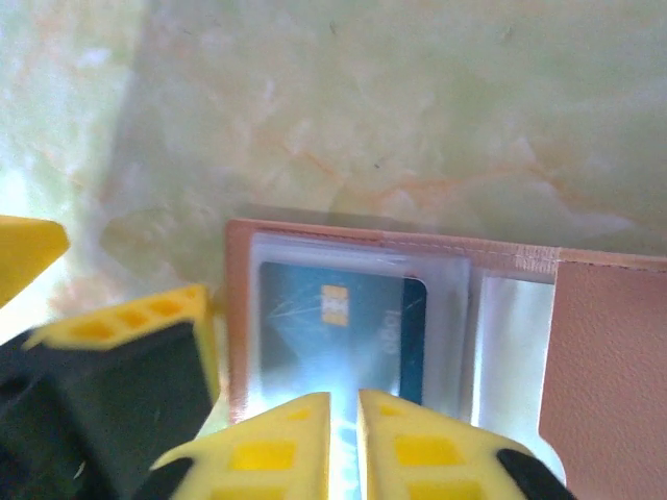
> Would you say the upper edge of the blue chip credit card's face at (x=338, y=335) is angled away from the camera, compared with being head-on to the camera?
nope
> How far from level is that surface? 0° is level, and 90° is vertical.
2°
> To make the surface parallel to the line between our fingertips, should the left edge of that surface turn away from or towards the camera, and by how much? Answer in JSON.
{"turn": "towards", "degrees": 32}
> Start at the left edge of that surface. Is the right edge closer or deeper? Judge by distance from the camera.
closer
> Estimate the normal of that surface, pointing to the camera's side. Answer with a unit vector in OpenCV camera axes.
[-0.55, 0.11, -0.83]
